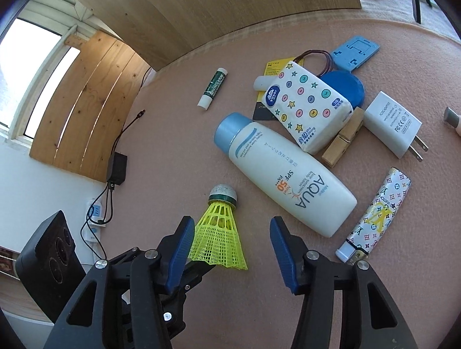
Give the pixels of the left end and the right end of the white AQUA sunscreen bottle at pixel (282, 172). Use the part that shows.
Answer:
(219, 124) and (342, 223)
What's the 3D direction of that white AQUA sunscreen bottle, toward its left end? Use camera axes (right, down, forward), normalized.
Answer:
x=-0.61, y=-0.59, z=0.52
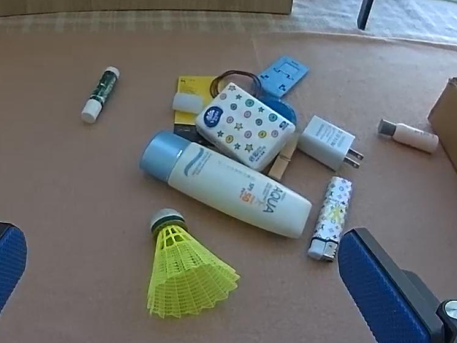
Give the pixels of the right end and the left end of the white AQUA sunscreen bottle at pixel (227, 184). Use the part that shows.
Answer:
(306, 223) and (147, 144)
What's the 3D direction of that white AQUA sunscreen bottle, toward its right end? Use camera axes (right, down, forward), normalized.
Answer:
x=0.89, y=0.44, z=-0.08
